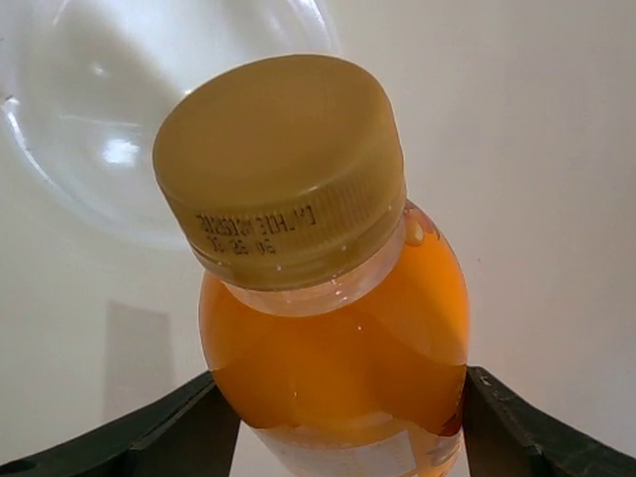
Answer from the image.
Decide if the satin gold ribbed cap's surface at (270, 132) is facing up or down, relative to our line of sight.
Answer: up
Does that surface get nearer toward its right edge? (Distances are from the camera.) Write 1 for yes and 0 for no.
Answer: 1
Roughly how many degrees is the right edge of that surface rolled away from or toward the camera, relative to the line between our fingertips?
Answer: toward by 8 deg
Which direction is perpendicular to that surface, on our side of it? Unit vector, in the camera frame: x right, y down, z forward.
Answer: [-0.22, -0.66, -0.72]
